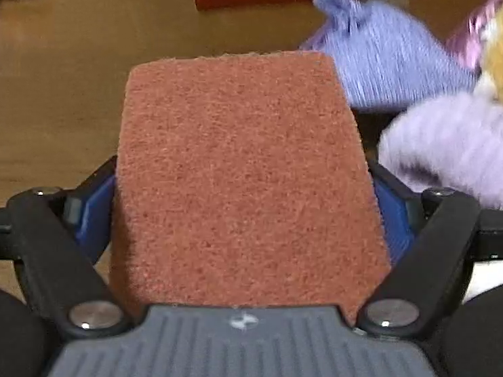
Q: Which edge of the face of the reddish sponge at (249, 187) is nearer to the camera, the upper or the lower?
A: the lower edge
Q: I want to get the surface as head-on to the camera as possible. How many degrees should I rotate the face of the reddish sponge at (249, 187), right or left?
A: turn it 2 degrees right
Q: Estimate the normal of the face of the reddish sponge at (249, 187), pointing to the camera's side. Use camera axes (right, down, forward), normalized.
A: [-0.02, -0.50, -0.86]
